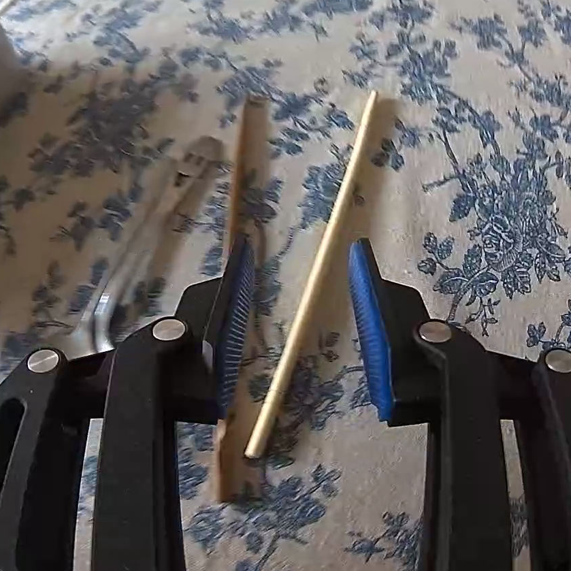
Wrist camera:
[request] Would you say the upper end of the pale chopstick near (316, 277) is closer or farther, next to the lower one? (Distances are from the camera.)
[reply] farther
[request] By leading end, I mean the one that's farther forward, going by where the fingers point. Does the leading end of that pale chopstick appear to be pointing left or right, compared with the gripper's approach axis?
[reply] right
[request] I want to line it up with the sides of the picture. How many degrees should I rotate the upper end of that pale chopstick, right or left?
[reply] turn it left by 19°
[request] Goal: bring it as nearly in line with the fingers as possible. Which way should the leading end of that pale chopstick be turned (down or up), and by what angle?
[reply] turn it down by 37°
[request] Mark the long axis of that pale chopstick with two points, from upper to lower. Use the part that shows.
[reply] (376, 91) and (249, 458)
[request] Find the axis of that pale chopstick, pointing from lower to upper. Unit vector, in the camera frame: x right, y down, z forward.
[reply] x=0.33, y=-0.89, z=0.30
